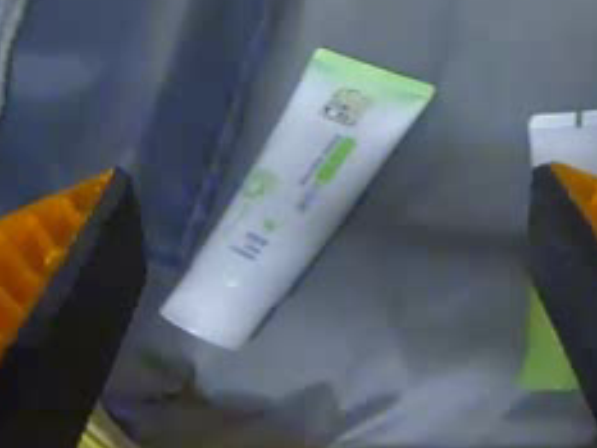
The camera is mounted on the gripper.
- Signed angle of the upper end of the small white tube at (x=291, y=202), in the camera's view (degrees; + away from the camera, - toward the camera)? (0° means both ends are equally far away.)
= -4
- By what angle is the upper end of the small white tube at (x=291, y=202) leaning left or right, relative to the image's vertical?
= 33° right
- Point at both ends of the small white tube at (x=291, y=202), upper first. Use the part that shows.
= (x=379, y=62) and (x=199, y=338)
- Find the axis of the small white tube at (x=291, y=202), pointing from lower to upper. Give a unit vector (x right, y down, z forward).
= x=0.48, y=-0.87, z=-0.09
